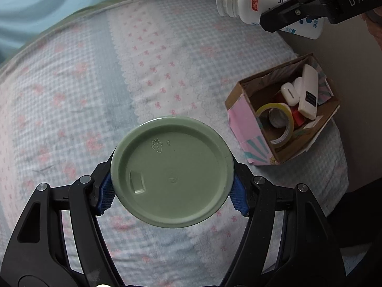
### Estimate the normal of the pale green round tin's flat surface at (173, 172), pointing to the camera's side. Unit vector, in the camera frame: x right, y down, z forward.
x=0.13, y=0.12, z=-0.98

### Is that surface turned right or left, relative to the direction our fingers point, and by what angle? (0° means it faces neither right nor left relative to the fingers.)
0 deg

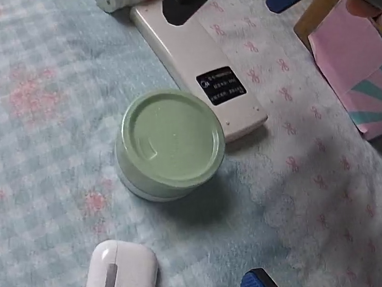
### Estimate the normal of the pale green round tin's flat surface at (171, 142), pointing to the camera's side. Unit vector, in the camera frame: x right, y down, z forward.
x=0.30, y=-0.39, z=-0.87

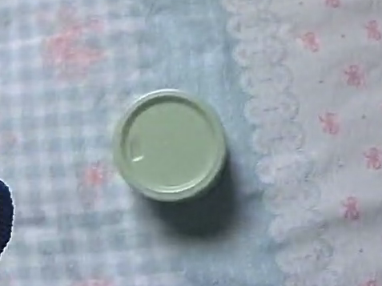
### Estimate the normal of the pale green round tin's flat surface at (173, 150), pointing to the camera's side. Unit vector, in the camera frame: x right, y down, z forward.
x=-0.12, y=-0.16, z=-0.98

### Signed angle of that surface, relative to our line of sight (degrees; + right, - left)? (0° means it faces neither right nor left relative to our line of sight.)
-9

